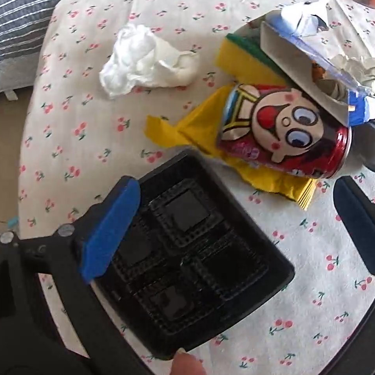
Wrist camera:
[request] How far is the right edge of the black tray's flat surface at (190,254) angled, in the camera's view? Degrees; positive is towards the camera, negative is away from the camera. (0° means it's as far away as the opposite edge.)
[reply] 4
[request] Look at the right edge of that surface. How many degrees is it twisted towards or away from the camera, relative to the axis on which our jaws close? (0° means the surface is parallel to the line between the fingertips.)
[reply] Away from the camera by 5°
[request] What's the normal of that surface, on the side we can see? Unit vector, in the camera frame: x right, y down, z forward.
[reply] x=-0.08, y=-0.20, z=-0.98
